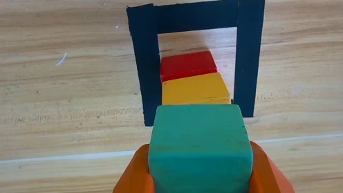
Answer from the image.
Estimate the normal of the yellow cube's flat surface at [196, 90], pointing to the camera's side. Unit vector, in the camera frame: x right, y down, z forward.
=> x=-0.18, y=-0.86, z=-0.48
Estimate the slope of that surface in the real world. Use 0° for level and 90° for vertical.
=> 87°.
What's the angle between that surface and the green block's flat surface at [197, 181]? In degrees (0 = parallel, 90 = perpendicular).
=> 84°.
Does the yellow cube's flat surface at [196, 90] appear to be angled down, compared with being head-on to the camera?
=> No.
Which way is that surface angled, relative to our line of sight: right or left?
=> Left.
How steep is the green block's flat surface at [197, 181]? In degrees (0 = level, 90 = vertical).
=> 4°.
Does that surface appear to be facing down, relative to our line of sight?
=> Yes.
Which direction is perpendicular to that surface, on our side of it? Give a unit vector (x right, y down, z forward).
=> x=-0.04, y=0.39, z=-0.92
